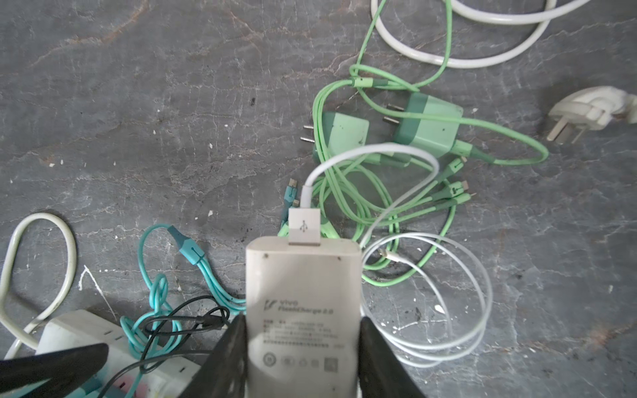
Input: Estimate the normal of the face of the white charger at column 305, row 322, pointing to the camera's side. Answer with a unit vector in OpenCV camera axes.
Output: x=-0.01, y=-0.04, z=-1.00
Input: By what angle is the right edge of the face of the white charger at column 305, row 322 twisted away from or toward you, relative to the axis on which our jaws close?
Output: 5 degrees toward me
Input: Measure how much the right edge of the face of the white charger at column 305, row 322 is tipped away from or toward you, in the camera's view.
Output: 5 degrees toward me
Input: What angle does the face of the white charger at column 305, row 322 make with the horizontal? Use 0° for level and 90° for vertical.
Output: 6 degrees
